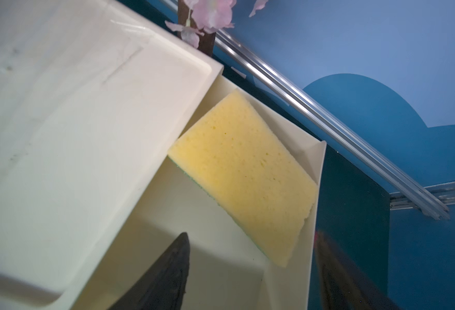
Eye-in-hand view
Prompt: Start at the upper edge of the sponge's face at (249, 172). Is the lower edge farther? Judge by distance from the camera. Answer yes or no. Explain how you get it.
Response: Normal (right, down, forward): [0.30, -0.21, -0.93]
Result: No

